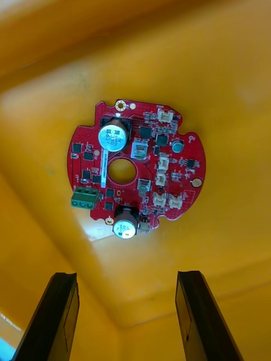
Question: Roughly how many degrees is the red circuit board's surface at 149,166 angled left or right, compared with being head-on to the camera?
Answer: Left by 1 deg

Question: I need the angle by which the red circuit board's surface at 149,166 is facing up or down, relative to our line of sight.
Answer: Down by 23 deg

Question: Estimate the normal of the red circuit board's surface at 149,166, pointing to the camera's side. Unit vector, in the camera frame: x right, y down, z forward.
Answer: x=-0.07, y=0.46, z=-0.89

